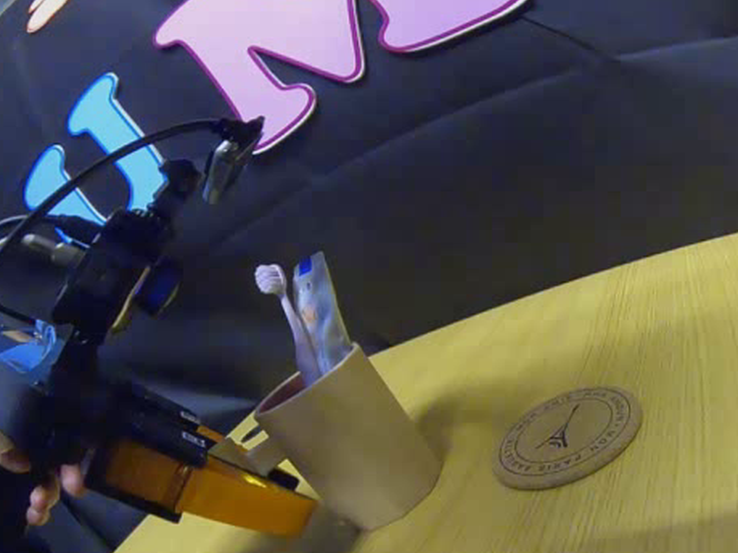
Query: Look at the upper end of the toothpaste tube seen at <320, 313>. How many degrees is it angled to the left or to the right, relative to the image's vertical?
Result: To the left by 17°
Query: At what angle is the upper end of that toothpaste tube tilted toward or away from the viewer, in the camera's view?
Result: Away from the viewer by 17°
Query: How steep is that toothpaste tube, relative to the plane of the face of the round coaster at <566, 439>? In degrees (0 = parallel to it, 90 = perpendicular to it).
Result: 62°
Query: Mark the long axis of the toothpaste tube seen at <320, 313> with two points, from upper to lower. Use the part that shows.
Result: <303, 255> and <338, 371>
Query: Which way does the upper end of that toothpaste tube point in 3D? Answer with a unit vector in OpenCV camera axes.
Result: [-0.27, -0.90, 0.34]
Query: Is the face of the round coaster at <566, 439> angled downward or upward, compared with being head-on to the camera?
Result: Upward
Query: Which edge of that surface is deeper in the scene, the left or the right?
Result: The left edge
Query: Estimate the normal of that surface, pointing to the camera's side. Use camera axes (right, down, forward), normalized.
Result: [-0.56, -0.83, -0.04]
